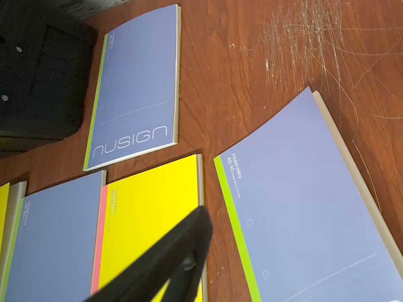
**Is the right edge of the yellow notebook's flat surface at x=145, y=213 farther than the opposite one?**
No

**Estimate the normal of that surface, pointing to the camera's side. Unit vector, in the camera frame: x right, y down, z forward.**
x=-0.66, y=-0.10, z=-0.74

